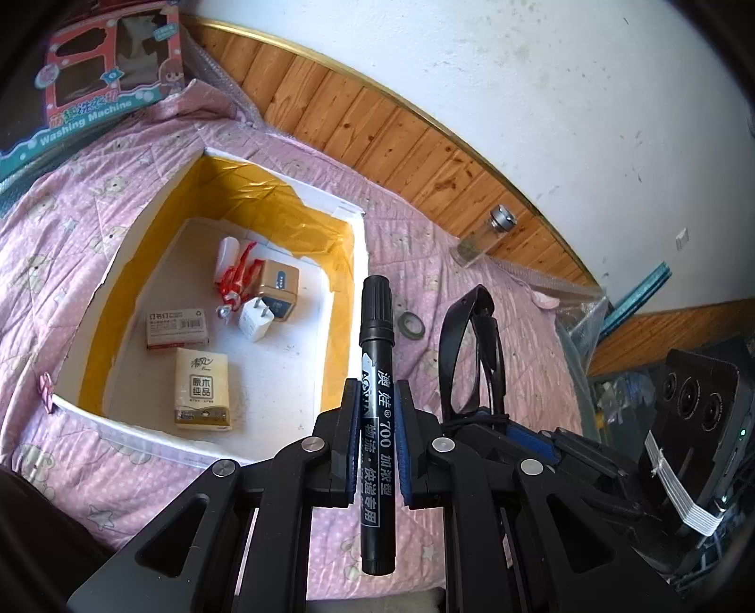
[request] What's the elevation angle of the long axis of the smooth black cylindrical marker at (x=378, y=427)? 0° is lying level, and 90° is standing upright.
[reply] 9 degrees
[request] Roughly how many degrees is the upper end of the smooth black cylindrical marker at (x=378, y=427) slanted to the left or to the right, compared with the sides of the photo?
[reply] 0 degrees
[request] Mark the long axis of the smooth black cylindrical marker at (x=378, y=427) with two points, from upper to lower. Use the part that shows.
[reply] (x=377, y=275) and (x=378, y=575)
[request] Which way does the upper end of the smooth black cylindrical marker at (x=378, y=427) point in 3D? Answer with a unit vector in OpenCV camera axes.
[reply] [-0.01, -0.88, 0.47]
